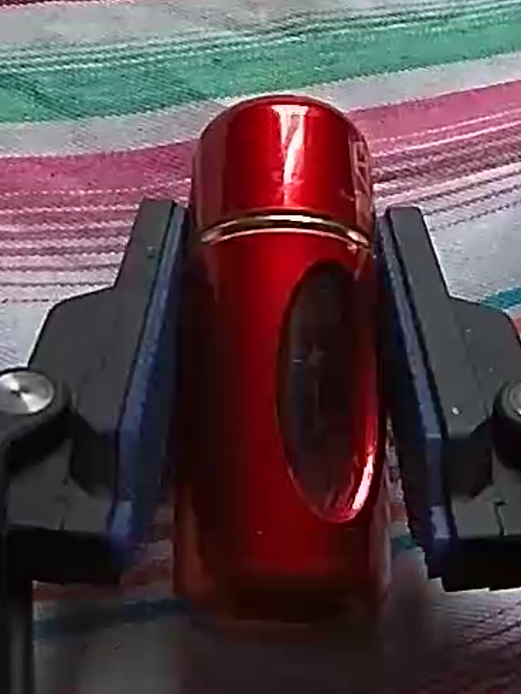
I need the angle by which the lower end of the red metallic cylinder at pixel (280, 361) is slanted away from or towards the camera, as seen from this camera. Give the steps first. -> Ends: lower (273, 621); upper (287, 96)
Axis, upper to lower (right, down, forward): x=-0.04, y=0.96, z=-0.29
Result: towards by 18 degrees
